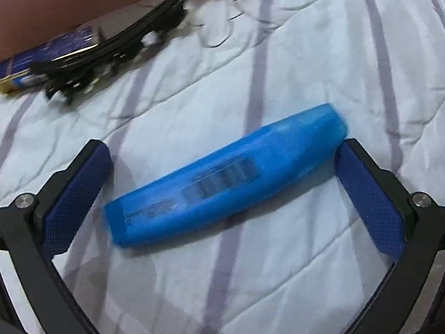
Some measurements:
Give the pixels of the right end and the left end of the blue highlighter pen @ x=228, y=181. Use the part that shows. x=340, y=115 and x=109, y=232
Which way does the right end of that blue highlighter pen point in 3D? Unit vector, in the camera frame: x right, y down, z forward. (0.89, -0.46, 0.00)
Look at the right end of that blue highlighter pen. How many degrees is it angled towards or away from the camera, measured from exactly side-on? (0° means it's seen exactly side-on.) Towards by 1°
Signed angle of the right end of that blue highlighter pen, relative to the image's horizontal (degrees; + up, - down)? 27
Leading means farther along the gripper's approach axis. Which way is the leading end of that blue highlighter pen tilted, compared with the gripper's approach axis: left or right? Right
